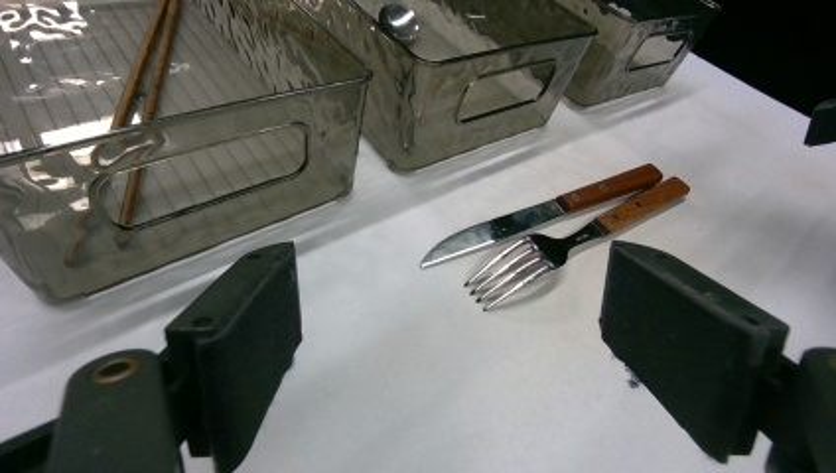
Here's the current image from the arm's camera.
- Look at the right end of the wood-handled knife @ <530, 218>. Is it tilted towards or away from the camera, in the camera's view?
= Away from the camera.
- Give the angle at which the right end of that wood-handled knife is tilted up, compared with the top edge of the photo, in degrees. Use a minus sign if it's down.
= 20
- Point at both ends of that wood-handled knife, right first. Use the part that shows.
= <659, 170> and <418, 260>
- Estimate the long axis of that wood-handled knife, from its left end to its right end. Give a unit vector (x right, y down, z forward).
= [0.87, -0.30, 0.38]
